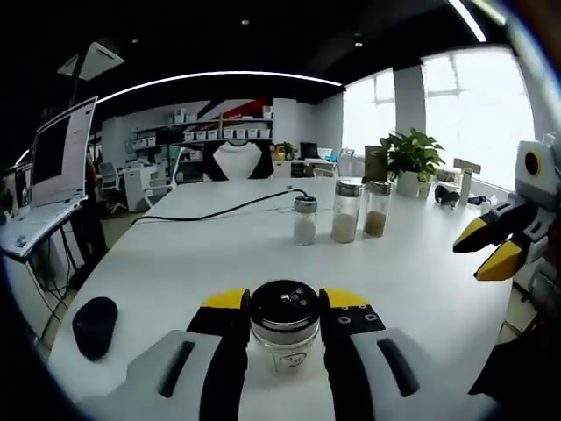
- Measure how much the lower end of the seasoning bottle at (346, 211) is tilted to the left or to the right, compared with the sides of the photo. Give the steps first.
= Ends: lower (342, 242); upper (348, 180)
Result: 5° left
